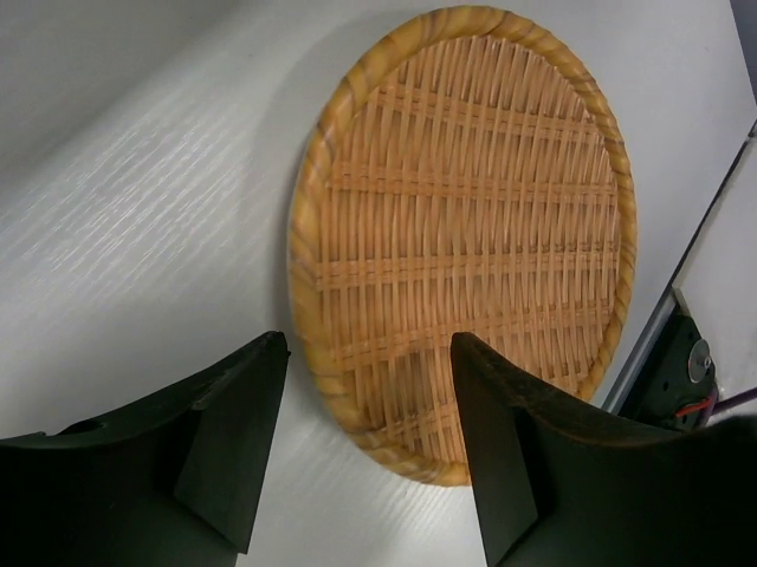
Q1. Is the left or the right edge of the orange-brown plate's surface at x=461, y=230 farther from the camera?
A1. Right

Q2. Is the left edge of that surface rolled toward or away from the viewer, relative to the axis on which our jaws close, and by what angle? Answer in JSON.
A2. {"direction": "toward", "degrees": 33}

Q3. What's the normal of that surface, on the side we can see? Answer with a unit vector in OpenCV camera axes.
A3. x=0.53, y=0.08, z=-0.84

